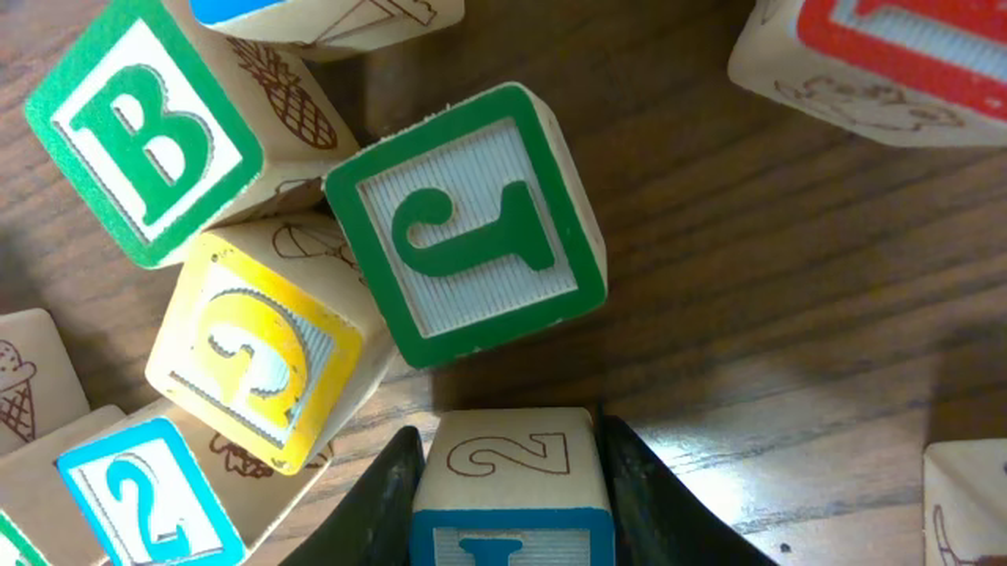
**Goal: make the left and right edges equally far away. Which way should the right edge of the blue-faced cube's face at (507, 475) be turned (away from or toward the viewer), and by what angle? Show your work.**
Normal (right, down, forward): (-0.04, -0.96, -0.28)
Result: Turn it 4 deg away from the viewer.

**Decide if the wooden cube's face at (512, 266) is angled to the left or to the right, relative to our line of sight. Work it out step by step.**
Normal (right, down, forward): (-0.19, 0.23, -0.95)
Result: To the left.

